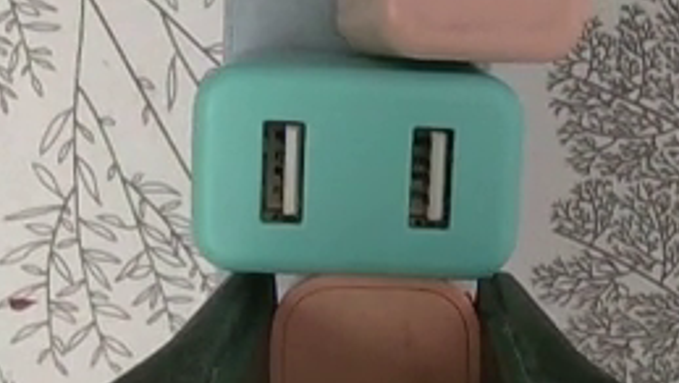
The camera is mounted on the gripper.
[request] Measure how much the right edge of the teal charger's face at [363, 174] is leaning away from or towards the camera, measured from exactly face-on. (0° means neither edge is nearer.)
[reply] Away from the camera by 2°.
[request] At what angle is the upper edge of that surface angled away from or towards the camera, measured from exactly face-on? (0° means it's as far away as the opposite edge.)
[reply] Towards the camera by 5°.
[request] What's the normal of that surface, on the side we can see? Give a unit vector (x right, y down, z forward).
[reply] [0.02, 0.11, -0.99]
